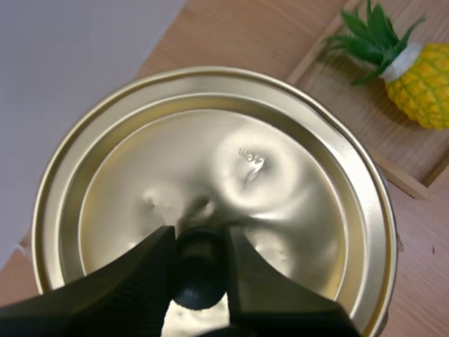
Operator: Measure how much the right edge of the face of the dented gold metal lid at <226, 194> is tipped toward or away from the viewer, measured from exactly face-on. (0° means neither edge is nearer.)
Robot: 5 deg toward
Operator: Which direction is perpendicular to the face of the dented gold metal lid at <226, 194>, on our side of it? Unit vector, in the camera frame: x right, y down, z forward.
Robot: x=-0.10, y=0.03, z=-0.99
